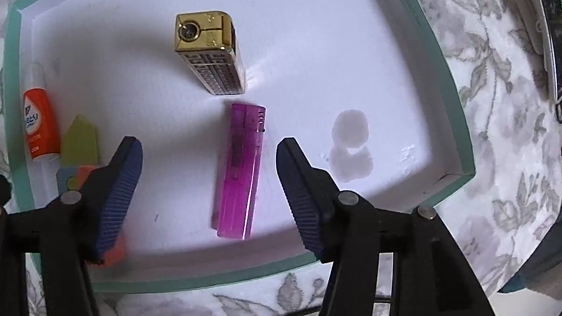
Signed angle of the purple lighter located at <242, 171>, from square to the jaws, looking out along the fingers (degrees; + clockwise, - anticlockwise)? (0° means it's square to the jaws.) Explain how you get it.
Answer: Ends: upper <250, 104>; lower <232, 238>
Axis, lower to upper (right, down, forward): (0.10, -0.99, -0.05)
Fingers: (-0.24, -0.54, 0.81)
Result: 8
